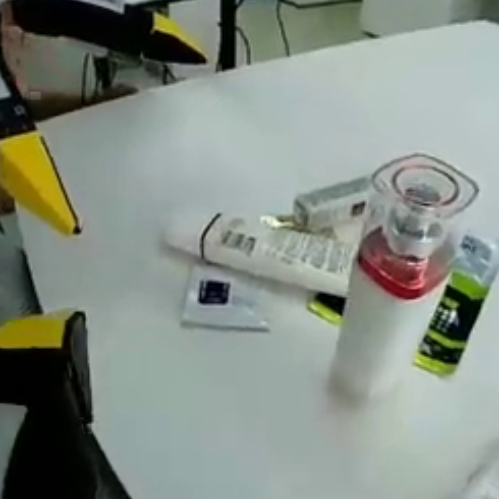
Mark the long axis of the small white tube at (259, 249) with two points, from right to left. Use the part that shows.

(351, 272) and (168, 221)

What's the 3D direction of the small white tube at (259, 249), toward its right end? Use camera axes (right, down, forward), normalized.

x=0.94, y=0.26, z=-0.24

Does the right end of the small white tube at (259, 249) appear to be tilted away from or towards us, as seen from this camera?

Towards us

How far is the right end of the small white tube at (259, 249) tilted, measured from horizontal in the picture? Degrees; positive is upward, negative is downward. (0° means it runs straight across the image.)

-15

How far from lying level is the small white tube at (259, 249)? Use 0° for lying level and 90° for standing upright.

1°

